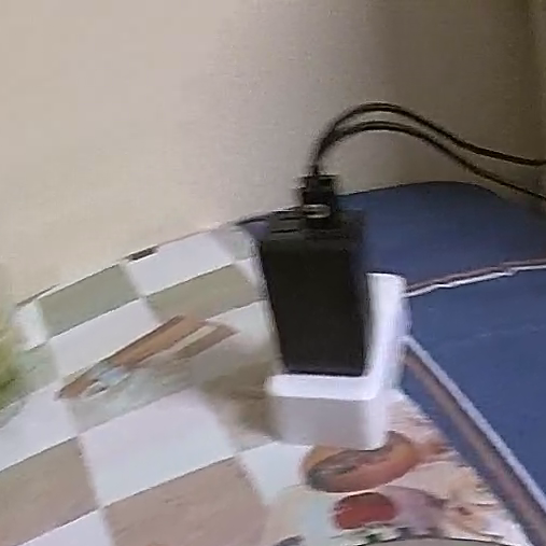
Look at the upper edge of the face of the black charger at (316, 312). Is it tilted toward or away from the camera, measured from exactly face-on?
Toward

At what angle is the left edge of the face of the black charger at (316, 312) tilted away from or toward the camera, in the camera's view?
9 deg away

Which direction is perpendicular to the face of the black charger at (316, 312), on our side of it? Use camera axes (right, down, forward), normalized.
[-0.16, 0.48, -0.86]

